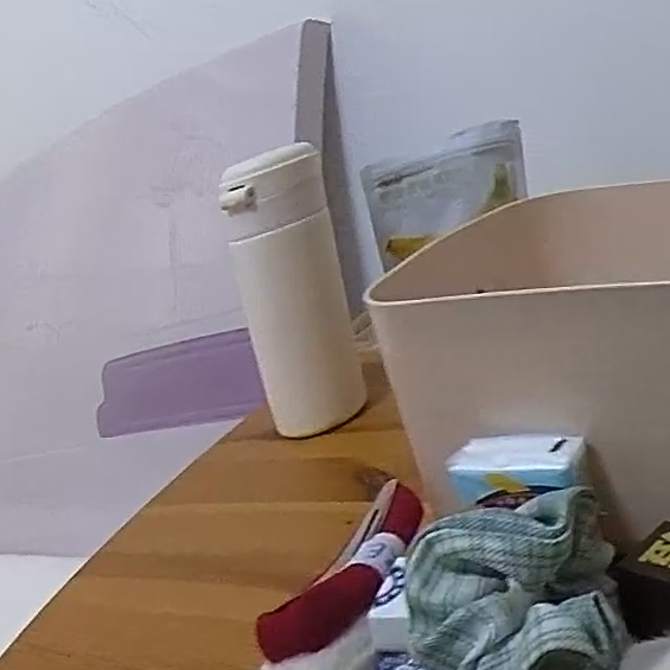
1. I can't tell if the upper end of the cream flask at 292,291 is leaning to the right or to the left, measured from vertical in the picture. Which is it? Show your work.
Ends: upper 271,150; lower 323,433
Result: to the left
